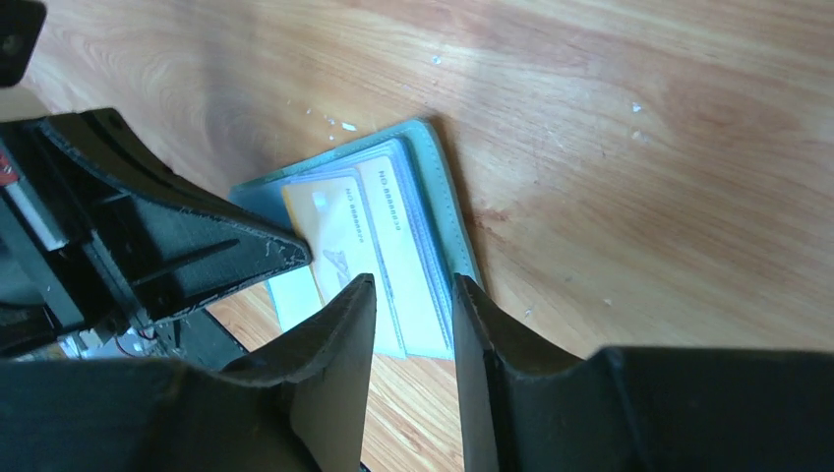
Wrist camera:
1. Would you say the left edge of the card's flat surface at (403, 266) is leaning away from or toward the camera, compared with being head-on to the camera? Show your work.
Normal (right, down, forward): (-0.57, 0.32, -0.75)
Result: away
